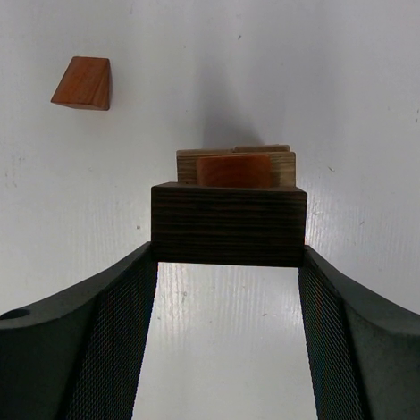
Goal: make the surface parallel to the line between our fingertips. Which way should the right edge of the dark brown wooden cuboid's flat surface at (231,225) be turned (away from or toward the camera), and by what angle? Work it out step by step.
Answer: Normal (right, down, forward): (-0.10, 0.19, -0.98)
Line between the fingertips: (1.00, 0.01, -0.10)
Result: 0°.
